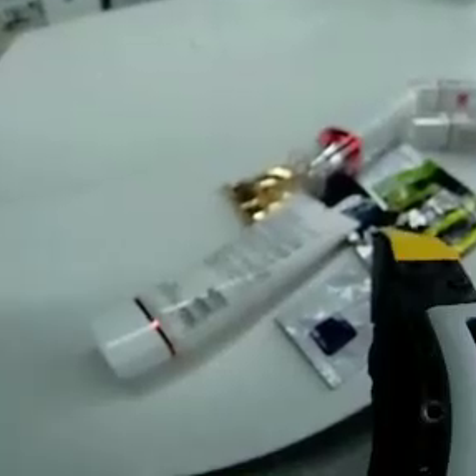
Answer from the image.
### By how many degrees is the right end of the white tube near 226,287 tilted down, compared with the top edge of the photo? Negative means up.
-33

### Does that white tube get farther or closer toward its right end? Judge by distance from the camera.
Farther.

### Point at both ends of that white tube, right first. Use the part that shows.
339,201 and 102,354

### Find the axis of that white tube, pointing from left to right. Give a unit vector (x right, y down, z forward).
(0.74, -0.47, 0.49)

